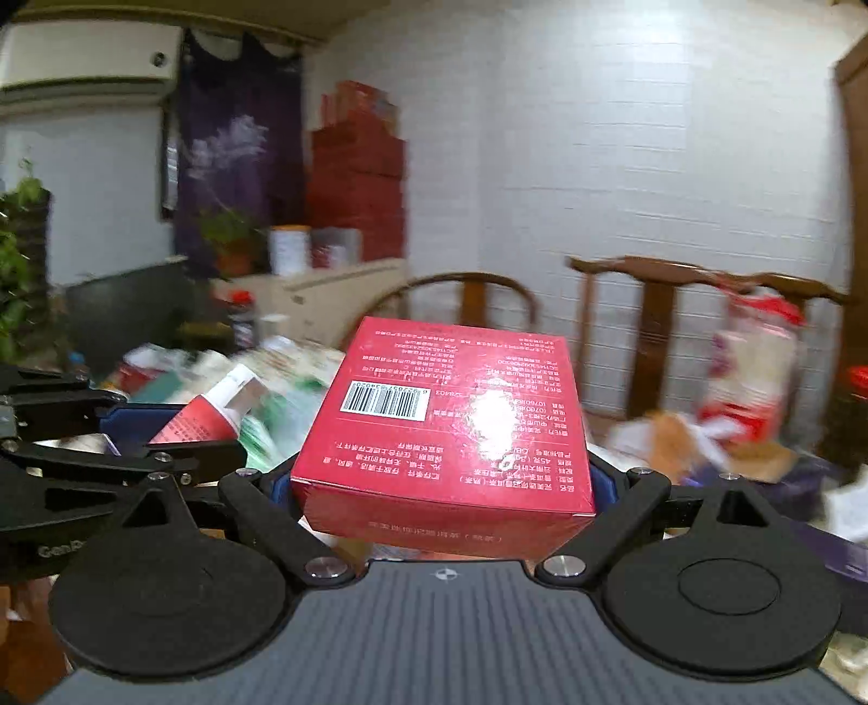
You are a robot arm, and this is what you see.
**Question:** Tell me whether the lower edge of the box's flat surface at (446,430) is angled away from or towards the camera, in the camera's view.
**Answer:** towards the camera

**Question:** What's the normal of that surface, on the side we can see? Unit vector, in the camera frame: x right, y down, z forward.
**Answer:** (0.03, -0.76, -0.65)

